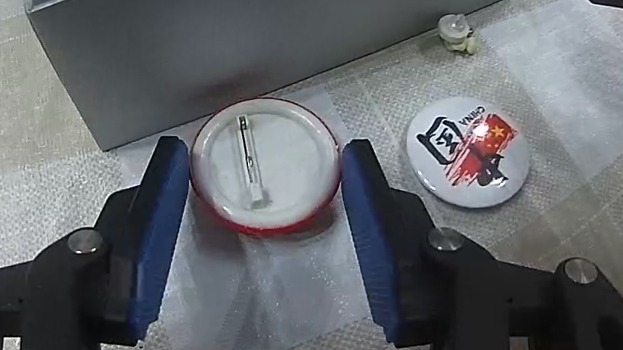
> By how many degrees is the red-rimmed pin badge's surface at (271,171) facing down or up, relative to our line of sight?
24 degrees up.
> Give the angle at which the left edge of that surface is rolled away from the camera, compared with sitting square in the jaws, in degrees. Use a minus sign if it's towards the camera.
3
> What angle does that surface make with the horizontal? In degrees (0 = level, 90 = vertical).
3 degrees.
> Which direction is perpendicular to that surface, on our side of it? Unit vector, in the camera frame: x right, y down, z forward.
x=0.05, y=-0.40, z=-0.91
